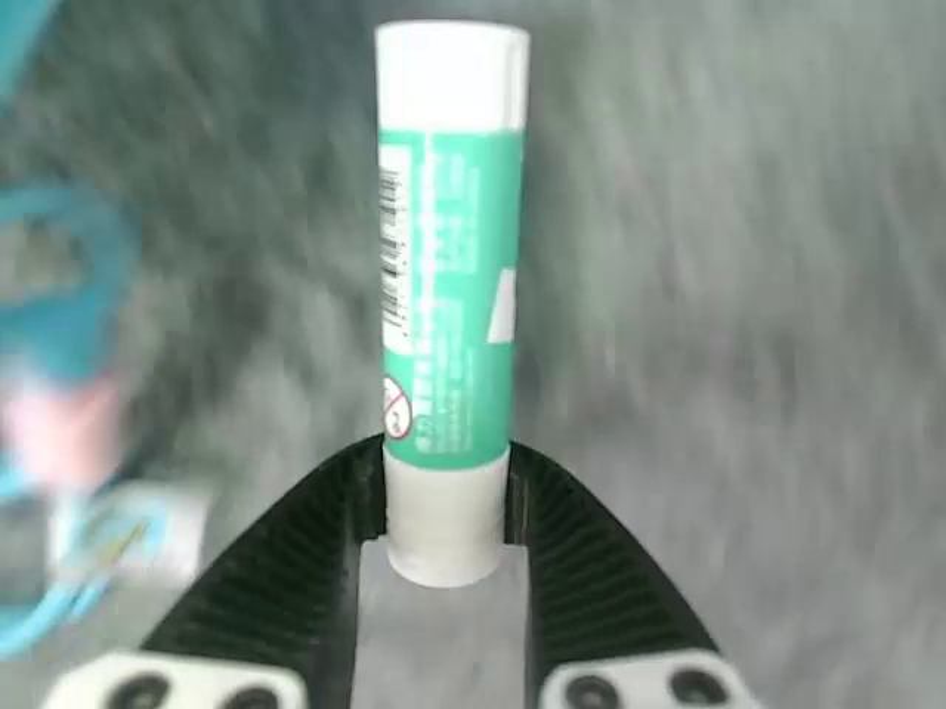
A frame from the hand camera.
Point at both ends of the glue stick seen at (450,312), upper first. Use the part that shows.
(455,21) and (445,587)
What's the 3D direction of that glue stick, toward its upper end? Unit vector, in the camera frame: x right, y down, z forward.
[0.03, -0.91, -0.41]
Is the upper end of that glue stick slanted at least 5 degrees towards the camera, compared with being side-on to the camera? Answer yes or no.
Yes.
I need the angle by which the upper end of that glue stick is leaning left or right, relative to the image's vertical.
1 degree right.
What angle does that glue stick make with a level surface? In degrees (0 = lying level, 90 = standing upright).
5 degrees.
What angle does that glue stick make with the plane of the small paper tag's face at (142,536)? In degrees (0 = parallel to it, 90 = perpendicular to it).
5 degrees.
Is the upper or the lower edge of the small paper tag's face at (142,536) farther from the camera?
Lower.
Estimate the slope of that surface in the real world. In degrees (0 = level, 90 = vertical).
2 degrees.
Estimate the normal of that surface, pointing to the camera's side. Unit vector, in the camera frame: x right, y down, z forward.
[-0.01, 0.49, -0.87]
